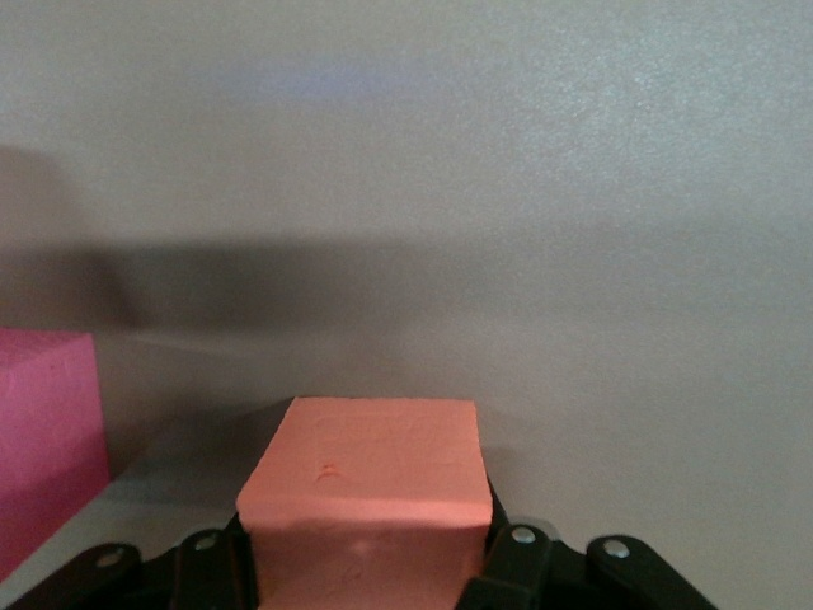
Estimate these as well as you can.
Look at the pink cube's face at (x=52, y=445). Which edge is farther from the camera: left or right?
The right edge.
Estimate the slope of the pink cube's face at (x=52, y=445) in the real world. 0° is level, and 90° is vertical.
86°.
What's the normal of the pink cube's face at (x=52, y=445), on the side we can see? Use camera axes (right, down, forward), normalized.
x=1.00, y=-0.02, z=0.02
